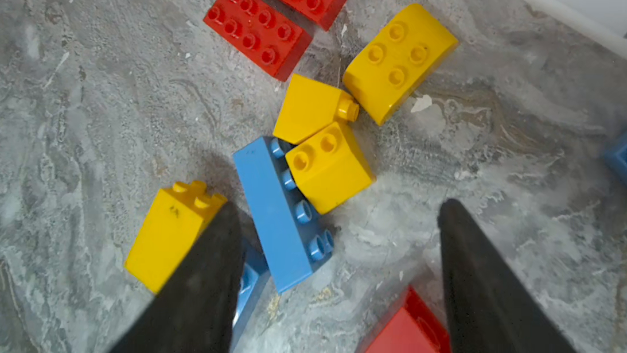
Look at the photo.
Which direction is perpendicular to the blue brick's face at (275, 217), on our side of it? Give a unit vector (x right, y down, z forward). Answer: [-0.33, 0.04, -0.94]
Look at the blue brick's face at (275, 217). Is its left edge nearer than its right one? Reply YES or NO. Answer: NO
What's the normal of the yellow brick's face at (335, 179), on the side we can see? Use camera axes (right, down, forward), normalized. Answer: [0.11, 0.64, -0.76]
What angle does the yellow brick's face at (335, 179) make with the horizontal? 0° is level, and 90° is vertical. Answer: 45 degrees
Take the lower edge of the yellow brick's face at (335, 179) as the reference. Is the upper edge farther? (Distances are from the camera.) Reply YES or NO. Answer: NO
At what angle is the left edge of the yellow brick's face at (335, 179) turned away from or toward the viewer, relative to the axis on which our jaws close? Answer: 9 degrees toward the viewer
